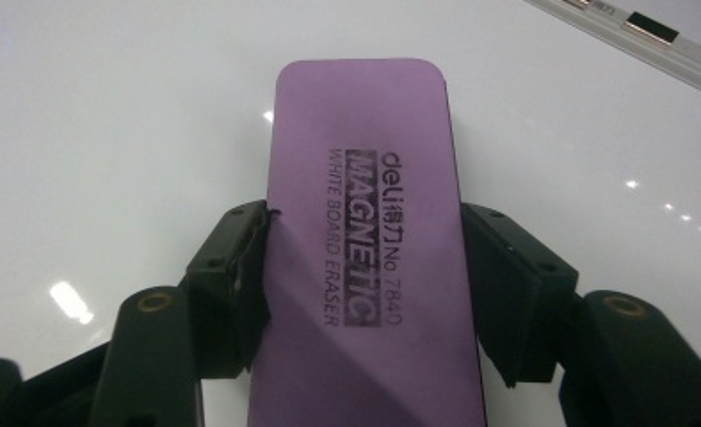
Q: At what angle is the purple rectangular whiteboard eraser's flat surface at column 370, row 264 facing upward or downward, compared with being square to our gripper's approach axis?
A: up by 38°
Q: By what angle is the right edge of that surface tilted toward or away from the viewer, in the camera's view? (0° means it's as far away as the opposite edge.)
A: away by 4°
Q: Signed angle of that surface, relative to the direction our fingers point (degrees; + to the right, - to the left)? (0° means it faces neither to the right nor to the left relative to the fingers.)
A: -4
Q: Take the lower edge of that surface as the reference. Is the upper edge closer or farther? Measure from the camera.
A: farther
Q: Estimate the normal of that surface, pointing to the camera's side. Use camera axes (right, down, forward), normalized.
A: x=0.01, y=-0.34, z=-0.94
